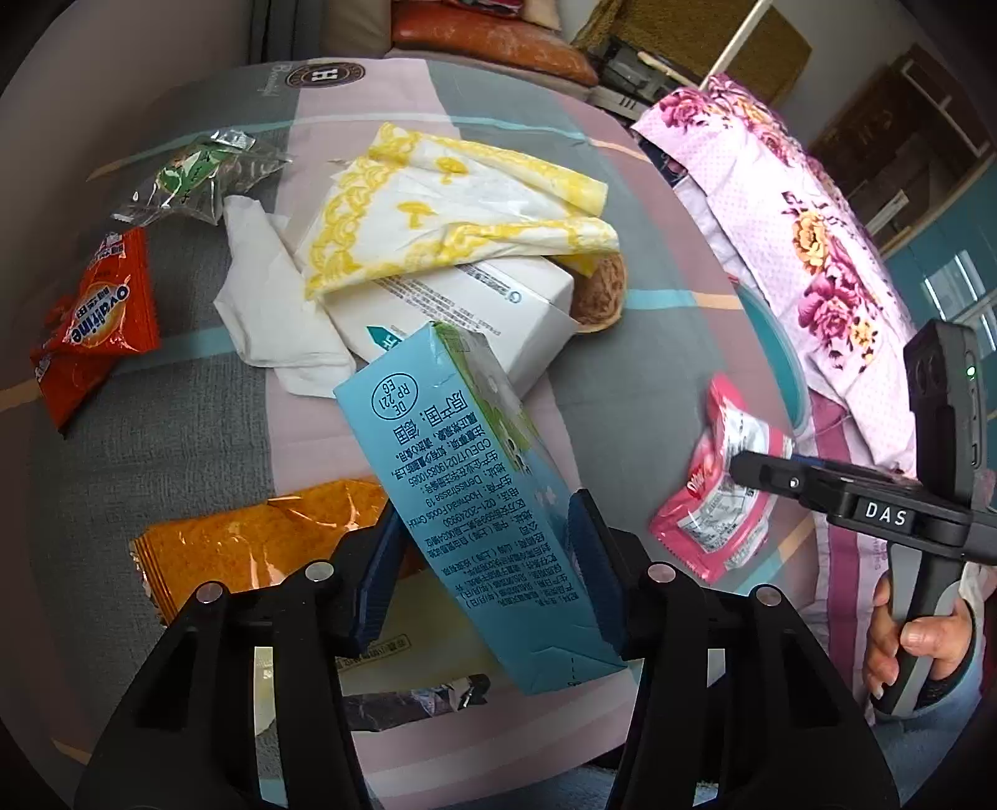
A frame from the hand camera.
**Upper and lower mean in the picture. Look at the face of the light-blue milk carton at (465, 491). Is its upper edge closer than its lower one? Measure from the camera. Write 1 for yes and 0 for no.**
1

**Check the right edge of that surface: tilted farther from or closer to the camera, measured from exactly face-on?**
Closer to the camera.

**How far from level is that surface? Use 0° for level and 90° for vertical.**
39 degrees.

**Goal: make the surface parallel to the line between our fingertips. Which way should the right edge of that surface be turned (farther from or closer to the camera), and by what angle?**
Turn it farther from the camera by 9 degrees.

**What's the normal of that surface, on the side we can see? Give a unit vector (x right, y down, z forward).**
[-0.12, 0.14, -0.98]

